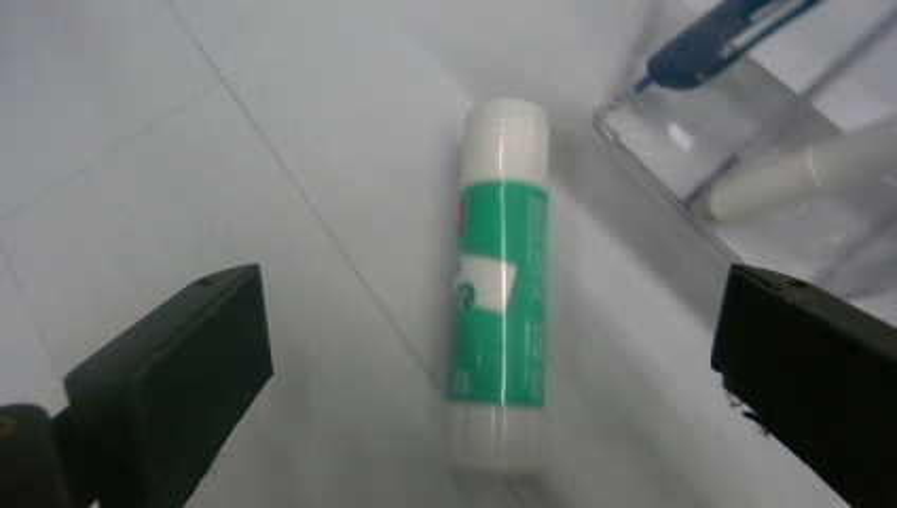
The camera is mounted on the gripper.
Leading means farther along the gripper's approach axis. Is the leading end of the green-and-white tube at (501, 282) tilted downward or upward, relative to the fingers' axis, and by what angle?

57 deg upward.

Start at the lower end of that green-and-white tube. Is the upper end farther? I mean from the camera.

Yes.

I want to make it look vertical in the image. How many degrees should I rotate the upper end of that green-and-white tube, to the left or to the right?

Turn it 3 deg to the left.

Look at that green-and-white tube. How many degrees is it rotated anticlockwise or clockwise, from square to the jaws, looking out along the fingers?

5 deg clockwise.

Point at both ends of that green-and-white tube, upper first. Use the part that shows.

(510, 100) and (490, 471)

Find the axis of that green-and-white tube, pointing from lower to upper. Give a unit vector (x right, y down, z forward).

x=0.08, y=-0.96, z=0.25

